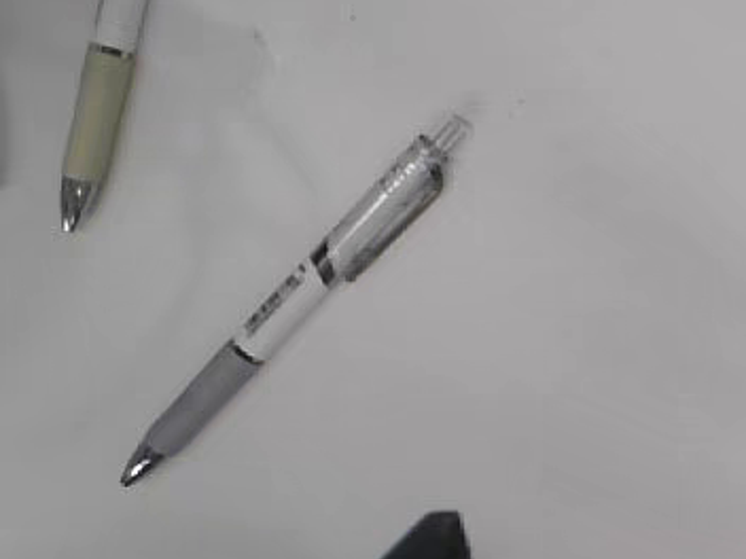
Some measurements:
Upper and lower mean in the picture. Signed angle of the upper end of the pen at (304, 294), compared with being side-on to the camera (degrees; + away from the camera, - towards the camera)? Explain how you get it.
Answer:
Ends: upper (469, 125); lower (120, 481)
Axis, lower to upper (right, down, forward): x=0.67, y=-0.72, z=-0.18
Result: -14
